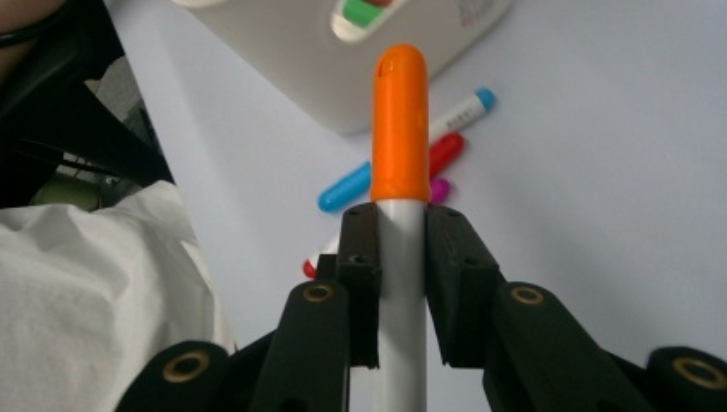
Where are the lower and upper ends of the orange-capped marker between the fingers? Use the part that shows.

(402, 201) and (399, 45)

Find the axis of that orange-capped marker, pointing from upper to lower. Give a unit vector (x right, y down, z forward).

(0.00, 0.98, -0.20)

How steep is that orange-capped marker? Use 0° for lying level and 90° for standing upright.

3°.

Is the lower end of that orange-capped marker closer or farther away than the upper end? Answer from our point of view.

Closer.

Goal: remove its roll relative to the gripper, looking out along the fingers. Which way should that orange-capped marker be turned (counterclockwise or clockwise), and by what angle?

0°.

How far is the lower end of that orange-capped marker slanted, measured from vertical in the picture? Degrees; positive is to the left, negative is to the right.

-1

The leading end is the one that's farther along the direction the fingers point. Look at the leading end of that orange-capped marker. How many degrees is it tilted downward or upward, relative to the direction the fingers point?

Upward by 61°.

